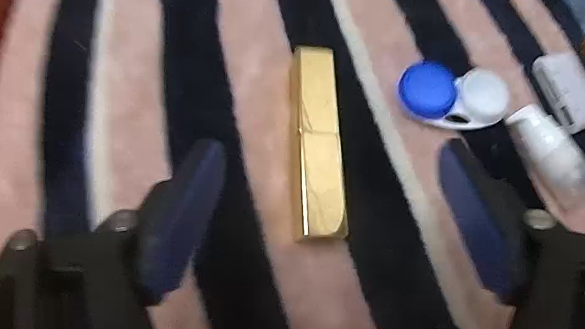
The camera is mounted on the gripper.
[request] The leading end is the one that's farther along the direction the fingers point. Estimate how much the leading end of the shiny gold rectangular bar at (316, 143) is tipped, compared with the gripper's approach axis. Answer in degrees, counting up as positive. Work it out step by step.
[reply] Ends: upper (312, 46); lower (321, 240)
Axis, lower to upper (right, down, forward): (-0.01, -0.95, 0.32)
Fingers: (0.08, -0.55, 0.83)
Result: 38
